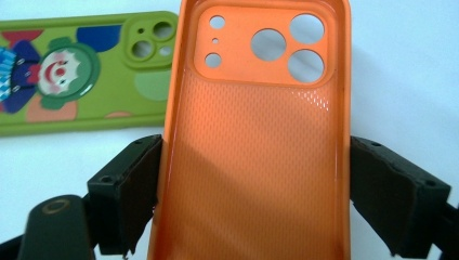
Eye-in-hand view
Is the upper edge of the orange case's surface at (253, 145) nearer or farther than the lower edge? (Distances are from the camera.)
farther

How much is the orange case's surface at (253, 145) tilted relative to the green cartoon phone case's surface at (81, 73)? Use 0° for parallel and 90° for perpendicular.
1°

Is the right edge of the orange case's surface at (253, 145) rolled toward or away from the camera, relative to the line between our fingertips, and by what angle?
3° toward

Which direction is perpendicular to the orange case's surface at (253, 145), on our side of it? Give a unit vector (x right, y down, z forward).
x=-0.04, y=-0.21, z=-0.98

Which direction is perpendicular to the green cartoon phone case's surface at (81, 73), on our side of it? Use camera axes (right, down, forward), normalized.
x=-0.03, y=-0.23, z=-0.97

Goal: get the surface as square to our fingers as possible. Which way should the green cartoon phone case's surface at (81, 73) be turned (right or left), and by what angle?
turn it 3° right

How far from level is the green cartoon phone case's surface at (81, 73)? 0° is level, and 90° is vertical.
2°

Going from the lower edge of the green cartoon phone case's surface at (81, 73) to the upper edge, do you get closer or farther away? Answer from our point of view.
farther away

